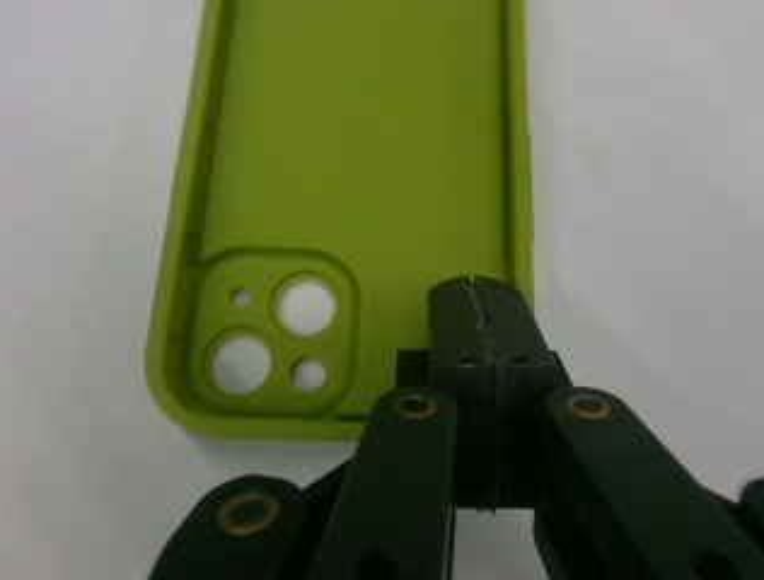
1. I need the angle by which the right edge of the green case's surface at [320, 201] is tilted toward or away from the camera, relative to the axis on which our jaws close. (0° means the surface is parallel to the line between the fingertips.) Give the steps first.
Normal (right, down, forward): [0.02, -0.22, -0.98]
Line between the fingertips: [1.00, 0.01, -0.08]
Result: Away by 6°.
